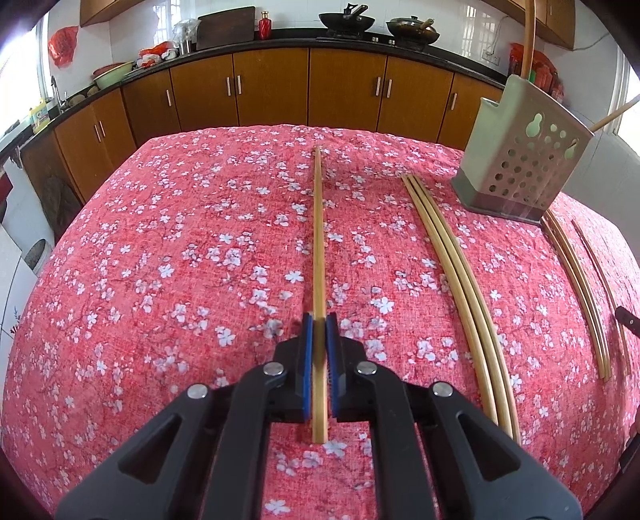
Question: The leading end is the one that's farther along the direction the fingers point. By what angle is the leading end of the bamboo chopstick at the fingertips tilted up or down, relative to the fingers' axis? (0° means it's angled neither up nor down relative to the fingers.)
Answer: Up by 36°.

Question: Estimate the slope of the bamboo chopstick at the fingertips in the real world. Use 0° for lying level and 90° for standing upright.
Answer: 1°.

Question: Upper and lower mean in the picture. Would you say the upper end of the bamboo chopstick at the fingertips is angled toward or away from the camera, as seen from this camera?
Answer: Away.

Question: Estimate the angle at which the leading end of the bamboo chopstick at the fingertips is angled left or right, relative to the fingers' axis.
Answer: 0°.

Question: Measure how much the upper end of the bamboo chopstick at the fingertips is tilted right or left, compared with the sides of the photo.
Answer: 0°.

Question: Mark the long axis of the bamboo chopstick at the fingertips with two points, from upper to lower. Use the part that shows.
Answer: (318, 146) and (320, 443)

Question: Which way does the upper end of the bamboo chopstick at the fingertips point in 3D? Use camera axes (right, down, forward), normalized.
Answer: [-0.01, -0.78, 0.63]

